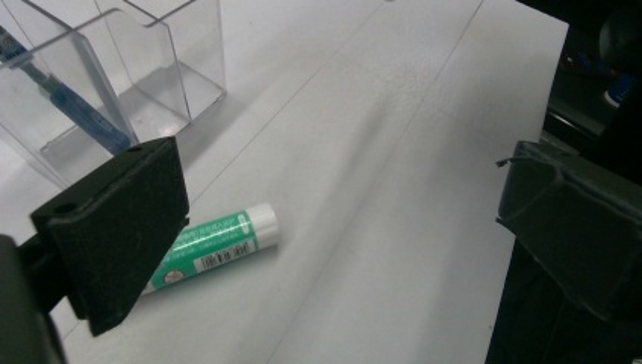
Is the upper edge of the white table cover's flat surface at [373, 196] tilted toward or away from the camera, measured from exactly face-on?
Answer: away from the camera
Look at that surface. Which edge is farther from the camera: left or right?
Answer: the right edge
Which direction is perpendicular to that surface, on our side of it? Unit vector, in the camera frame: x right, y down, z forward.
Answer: x=0.17, y=-0.49, z=-0.86
